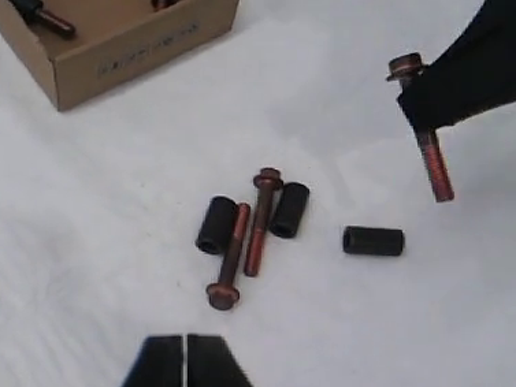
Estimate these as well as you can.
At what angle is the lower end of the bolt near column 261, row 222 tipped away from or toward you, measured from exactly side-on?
29 degrees toward.
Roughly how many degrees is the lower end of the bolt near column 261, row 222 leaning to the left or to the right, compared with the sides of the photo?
11 degrees left.
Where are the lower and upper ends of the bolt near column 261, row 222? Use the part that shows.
column 250, row 277 and column 271, row 168
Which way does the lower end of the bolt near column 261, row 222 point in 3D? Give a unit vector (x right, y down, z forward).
(-0.16, 0.84, -0.52)
